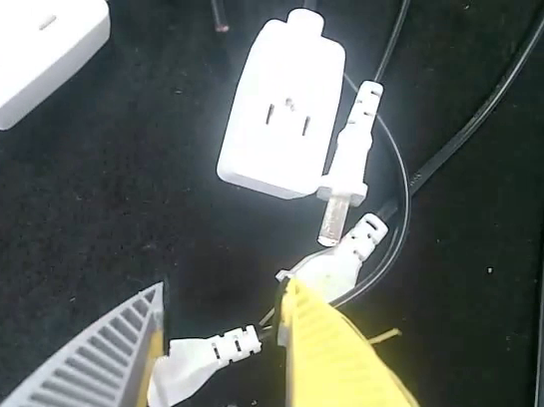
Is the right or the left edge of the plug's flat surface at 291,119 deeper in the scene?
right

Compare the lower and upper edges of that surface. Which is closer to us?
lower

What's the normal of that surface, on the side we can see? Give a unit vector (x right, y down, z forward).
[0.21, -0.12, -0.97]

